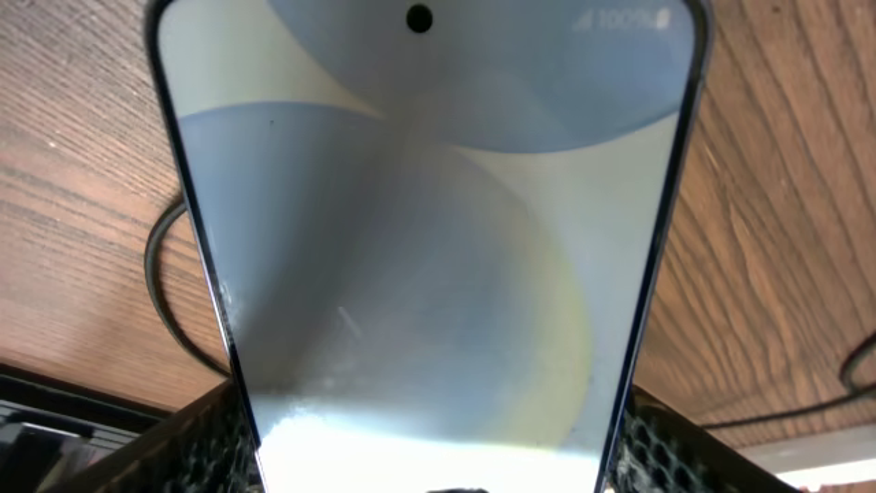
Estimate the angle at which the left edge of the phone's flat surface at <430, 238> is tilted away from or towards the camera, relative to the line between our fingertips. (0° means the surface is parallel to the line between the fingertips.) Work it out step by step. Normal (right, down, forward): [-0.06, 0.49, -0.87]
Line between the fingertips: [1.00, 0.01, 0.00]
Result: 3 degrees away.
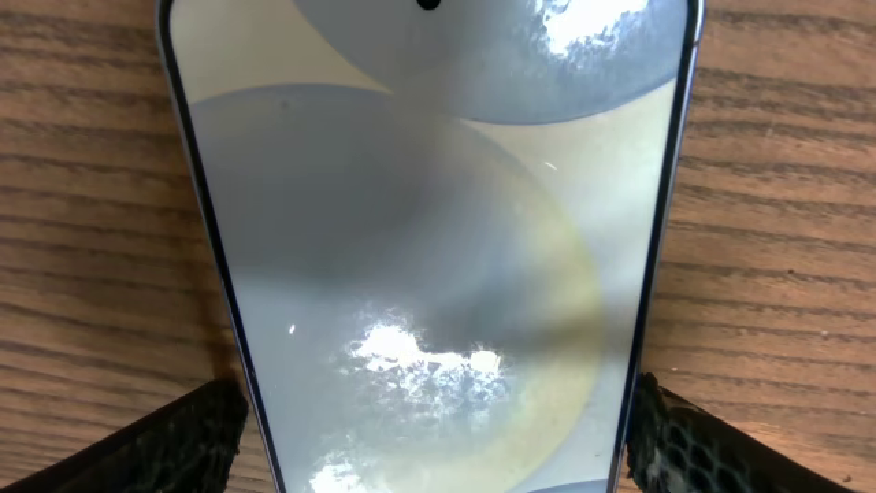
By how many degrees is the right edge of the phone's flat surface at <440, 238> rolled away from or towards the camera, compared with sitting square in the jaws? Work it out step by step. Normal (right, down, forward): [0.02, 0.39, -0.92]
Line between the fingertips: [1.00, 0.01, 0.00]
Result: 2 degrees away.
